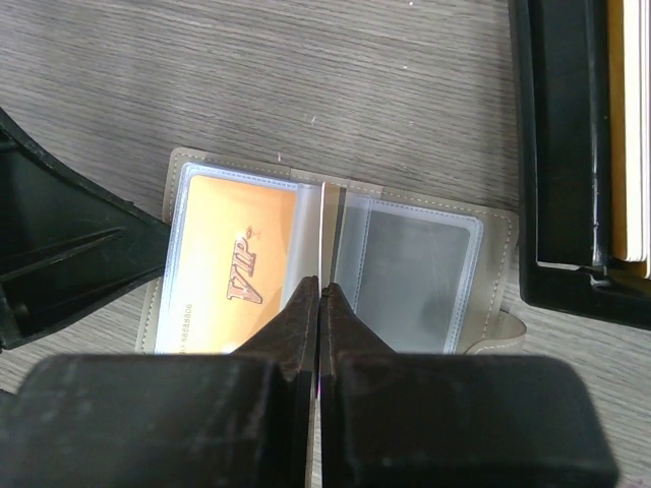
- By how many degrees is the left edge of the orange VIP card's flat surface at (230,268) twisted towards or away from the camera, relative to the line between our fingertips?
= 7° away from the camera
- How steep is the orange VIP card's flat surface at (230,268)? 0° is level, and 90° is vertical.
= 4°
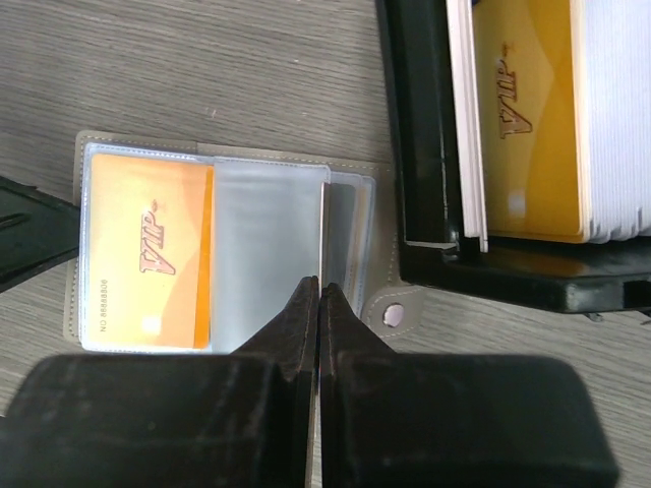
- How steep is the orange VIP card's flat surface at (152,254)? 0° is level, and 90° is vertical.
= 7°
